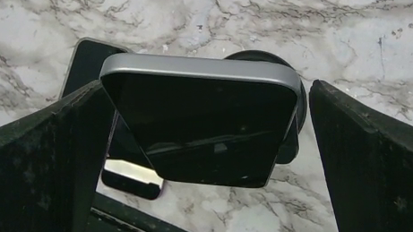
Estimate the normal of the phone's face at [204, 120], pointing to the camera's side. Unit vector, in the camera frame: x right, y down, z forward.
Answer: x=-0.11, y=0.91, z=-0.40
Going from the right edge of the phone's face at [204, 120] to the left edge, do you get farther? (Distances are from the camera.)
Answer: yes
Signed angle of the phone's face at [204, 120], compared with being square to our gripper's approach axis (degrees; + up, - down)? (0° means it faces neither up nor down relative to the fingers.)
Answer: -4
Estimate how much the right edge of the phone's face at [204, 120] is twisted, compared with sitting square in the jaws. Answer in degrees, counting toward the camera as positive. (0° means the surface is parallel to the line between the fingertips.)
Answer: 5
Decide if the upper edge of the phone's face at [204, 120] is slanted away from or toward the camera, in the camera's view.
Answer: toward the camera
